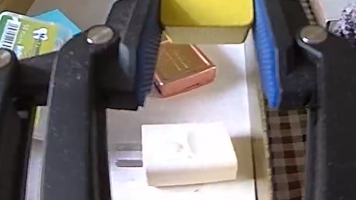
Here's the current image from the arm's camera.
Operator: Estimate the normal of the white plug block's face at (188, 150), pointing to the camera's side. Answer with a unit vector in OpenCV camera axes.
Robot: (0.00, -0.66, -0.76)
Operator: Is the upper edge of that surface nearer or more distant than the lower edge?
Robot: more distant
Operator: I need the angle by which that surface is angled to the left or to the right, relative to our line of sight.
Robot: 1° right
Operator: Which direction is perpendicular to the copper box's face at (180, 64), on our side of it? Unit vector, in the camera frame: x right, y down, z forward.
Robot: (0.00, -0.62, -0.79)
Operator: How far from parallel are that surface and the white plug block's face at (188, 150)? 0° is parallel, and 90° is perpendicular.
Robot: 3°
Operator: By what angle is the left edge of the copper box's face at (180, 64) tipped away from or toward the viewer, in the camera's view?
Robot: 0°
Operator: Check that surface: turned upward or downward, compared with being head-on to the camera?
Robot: up
